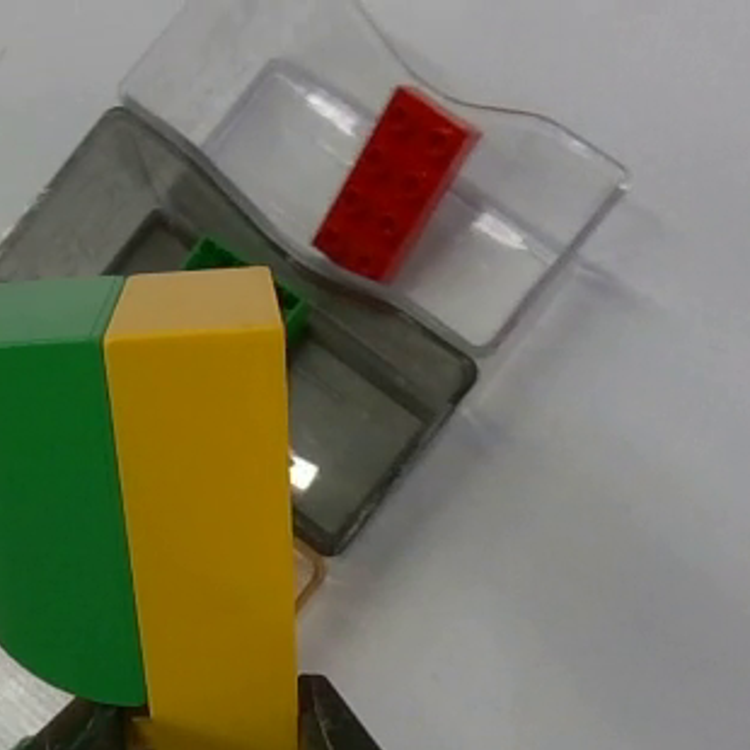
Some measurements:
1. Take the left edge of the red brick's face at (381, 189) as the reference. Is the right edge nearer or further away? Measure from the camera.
Nearer.
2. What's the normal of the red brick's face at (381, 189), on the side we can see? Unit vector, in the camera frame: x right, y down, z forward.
x=-0.35, y=0.14, z=-0.93
